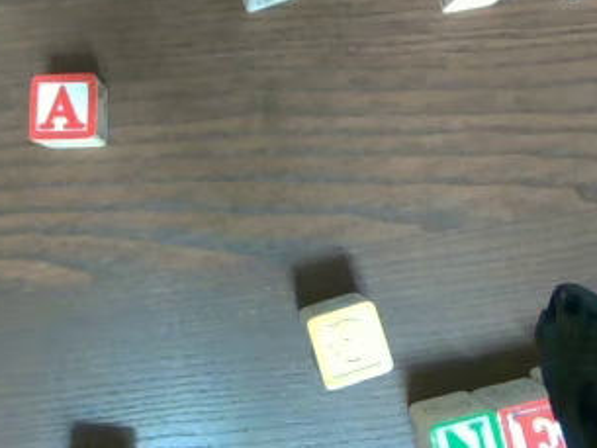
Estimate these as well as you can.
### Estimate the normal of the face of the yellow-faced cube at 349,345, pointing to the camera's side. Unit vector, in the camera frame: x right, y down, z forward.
x=0.12, y=0.02, z=-0.99

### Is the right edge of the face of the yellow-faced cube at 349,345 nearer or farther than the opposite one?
farther

